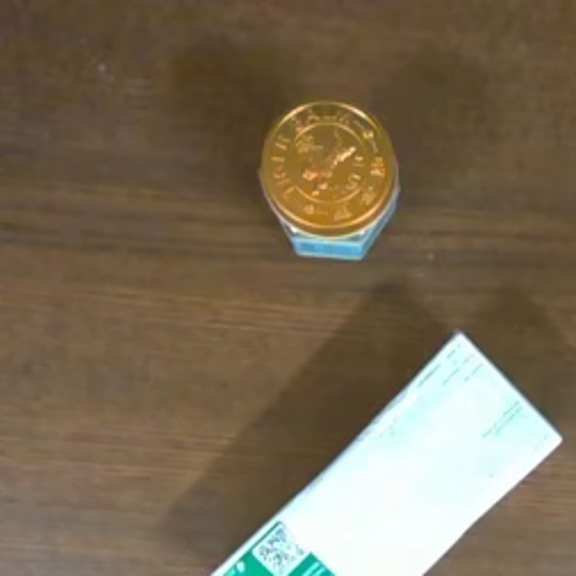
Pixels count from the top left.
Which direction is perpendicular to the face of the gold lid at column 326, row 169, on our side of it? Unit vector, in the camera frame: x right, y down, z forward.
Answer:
[-0.11, -0.11, -0.99]
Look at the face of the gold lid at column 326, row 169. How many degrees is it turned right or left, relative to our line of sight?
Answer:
left by 3 deg
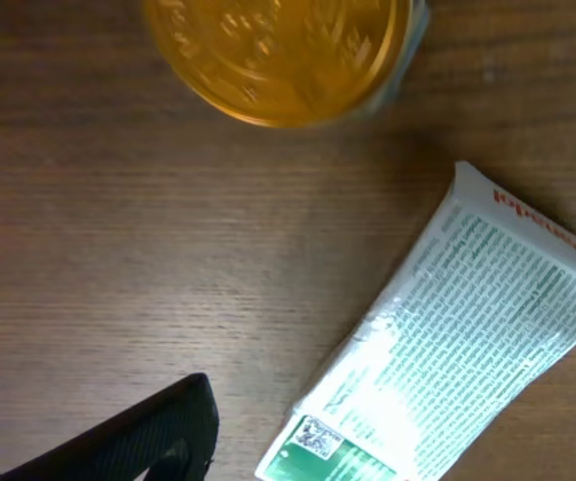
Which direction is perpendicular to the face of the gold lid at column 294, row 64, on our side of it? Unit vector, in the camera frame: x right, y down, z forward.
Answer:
[-0.28, 0.41, -0.87]
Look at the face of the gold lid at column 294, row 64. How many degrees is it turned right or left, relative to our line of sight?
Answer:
left by 16 deg
